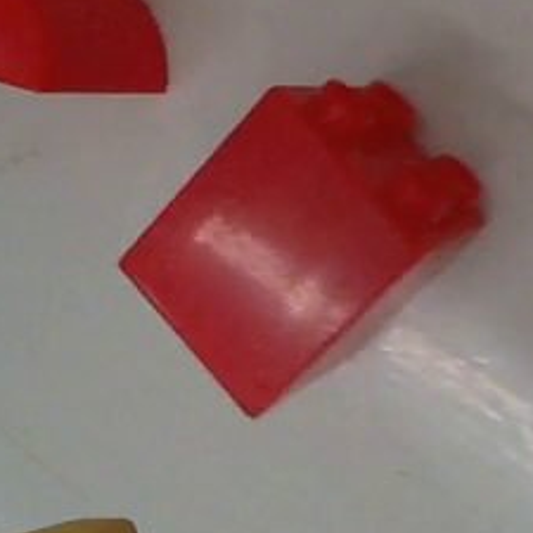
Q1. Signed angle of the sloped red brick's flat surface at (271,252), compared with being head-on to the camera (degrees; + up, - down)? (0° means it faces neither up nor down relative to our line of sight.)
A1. -11

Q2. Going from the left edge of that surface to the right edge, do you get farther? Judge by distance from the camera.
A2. No

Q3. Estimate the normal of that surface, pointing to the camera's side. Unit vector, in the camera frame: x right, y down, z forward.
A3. (-0.49, 0.17, -0.85)

